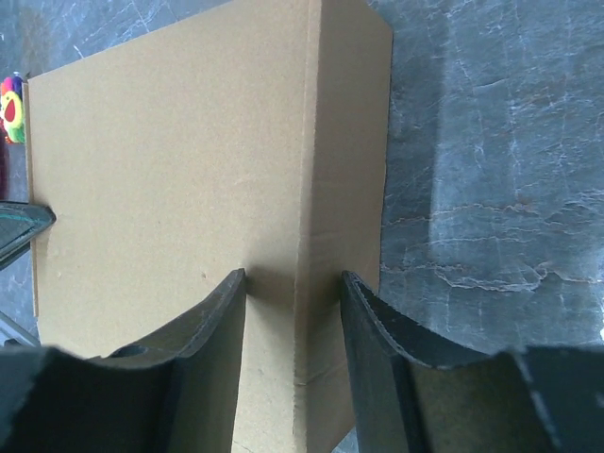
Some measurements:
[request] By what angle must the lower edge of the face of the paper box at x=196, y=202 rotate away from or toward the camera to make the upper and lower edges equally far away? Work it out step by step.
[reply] Normal (right, down, forward): [-0.59, 0.06, -0.81]
Result: turn it 1 deg toward the camera
